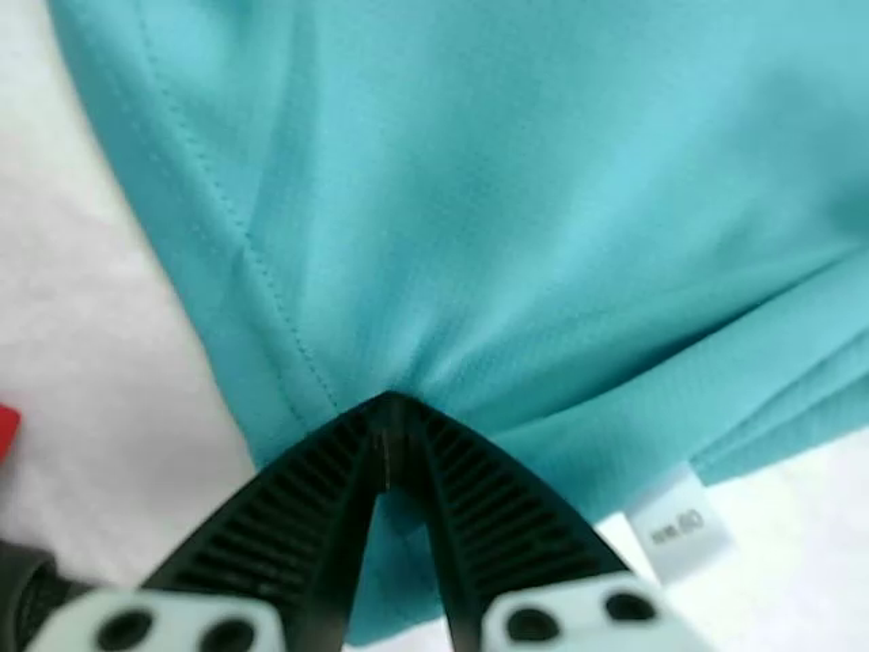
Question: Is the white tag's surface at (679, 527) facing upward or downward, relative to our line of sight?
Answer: downward

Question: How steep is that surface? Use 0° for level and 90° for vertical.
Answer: 3°

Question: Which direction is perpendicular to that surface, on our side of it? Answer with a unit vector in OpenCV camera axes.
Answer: x=0.02, y=0.38, z=-0.93

